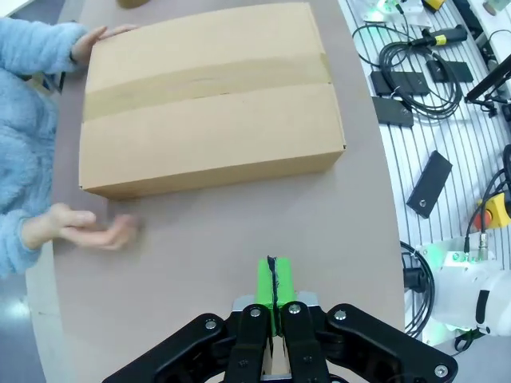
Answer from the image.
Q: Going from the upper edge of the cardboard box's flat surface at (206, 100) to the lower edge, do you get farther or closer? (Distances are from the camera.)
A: closer
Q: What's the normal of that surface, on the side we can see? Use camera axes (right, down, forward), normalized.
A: [-0.06, -0.17, -0.98]
